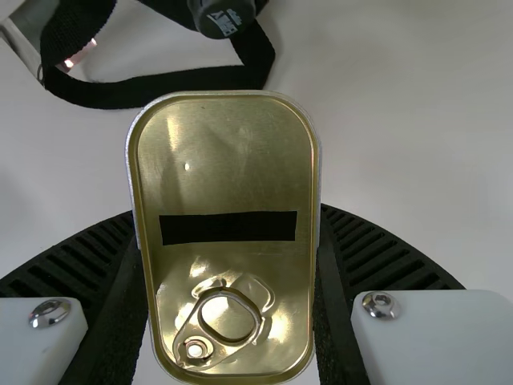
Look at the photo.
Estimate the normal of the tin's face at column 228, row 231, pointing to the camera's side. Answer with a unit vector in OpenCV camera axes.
[0.01, 0.16, -0.99]
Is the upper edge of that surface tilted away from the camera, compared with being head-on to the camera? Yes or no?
no
